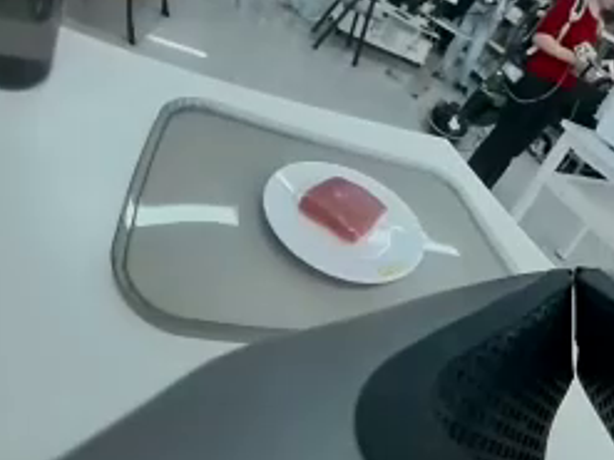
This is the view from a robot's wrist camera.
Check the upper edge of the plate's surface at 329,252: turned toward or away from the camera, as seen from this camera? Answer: Away
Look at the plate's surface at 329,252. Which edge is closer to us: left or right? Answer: Left
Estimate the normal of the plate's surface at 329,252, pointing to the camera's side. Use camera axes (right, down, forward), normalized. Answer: (0.32, -0.66, -0.68)
